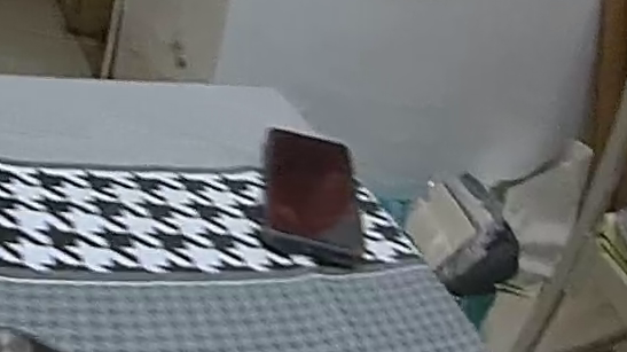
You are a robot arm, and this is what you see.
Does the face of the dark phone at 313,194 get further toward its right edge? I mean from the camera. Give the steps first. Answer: Normal (right, down, forward): x=0.28, y=-0.85, z=-0.44
Result: yes
